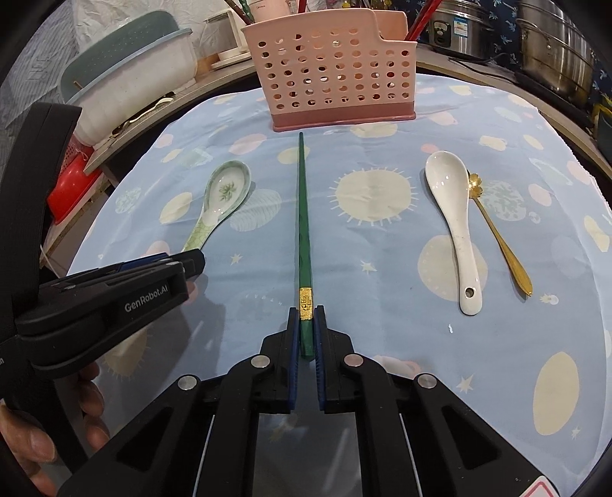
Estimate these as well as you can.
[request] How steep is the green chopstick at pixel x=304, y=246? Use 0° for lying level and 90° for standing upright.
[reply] 3°
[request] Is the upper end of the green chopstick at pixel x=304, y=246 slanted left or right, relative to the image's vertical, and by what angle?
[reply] 2° left
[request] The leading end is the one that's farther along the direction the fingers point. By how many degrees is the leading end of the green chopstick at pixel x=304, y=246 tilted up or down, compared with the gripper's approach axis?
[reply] 39° up
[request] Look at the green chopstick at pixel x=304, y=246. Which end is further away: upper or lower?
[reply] upper
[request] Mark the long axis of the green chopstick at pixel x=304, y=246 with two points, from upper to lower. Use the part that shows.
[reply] x=301, y=132 and x=307, y=360
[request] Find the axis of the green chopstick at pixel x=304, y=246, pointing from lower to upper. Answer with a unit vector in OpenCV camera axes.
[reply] [-0.03, -0.78, 0.62]
